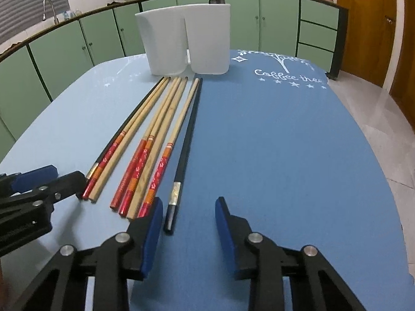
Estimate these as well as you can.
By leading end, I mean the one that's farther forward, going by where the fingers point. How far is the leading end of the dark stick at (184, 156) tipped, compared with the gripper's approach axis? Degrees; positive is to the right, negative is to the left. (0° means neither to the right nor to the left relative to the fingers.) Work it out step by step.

Ends: upper (201, 78); lower (167, 234)
Axis, lower to upper (right, down, forward): x=0.08, y=-0.73, z=0.68
Fingers: x=-0.10, y=-0.25, z=0.96
Result: 10

